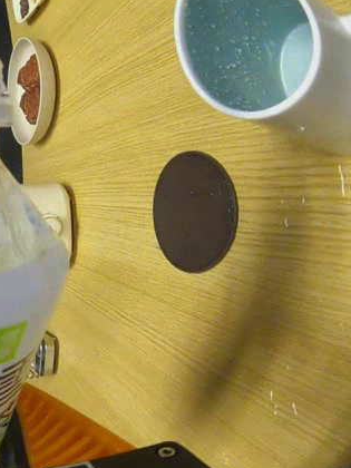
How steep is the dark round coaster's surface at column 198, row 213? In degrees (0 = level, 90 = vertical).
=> 0 degrees
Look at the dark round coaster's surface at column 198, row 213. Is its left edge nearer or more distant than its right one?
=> More distant
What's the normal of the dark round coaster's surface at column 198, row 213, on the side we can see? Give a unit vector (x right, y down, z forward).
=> (-0.71, 0.02, -0.70)
